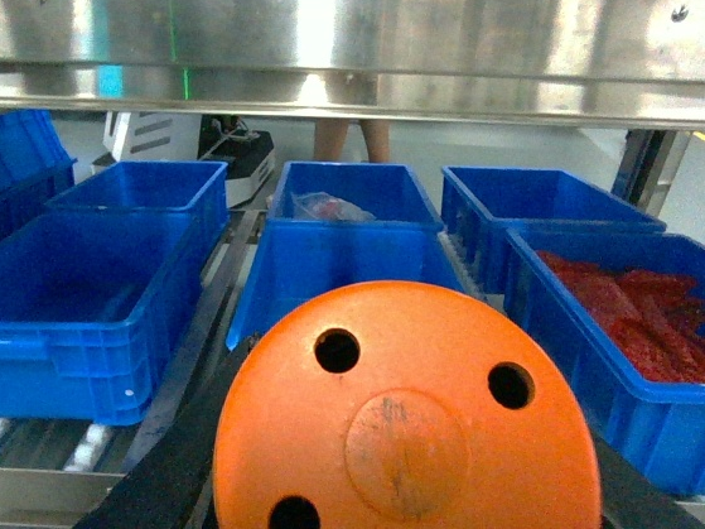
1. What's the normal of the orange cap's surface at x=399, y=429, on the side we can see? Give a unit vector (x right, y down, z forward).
[0.05, -0.18, -0.98]
